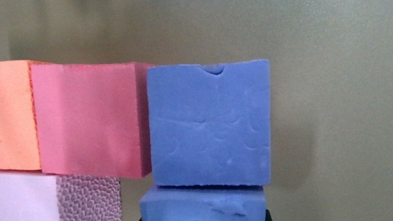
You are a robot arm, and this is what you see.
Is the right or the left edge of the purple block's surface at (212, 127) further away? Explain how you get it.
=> Normal (right, down, forward): (-0.26, 0.06, -0.96)
Result: the left edge
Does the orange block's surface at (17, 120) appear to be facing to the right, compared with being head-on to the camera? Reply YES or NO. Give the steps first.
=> Normal (right, down, forward): (-0.26, 0.08, -0.96)
Result: NO
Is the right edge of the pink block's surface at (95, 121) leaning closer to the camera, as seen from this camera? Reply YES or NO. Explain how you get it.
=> Normal (right, down, forward): (-0.27, 0.06, -0.96)
Result: YES
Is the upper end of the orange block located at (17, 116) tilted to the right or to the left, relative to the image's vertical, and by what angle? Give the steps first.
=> Ends: upper (13, 59); lower (20, 171)
Result: to the left by 3°
